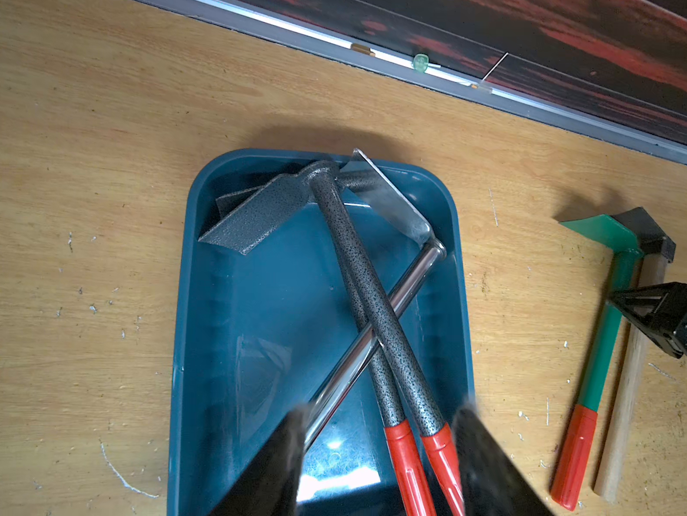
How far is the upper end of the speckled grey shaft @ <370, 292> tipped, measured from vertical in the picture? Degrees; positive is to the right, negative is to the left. -25
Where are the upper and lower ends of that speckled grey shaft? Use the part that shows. <311, 164> and <436, 433>
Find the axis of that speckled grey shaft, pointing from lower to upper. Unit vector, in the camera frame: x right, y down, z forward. (-0.43, -0.89, 0.18)
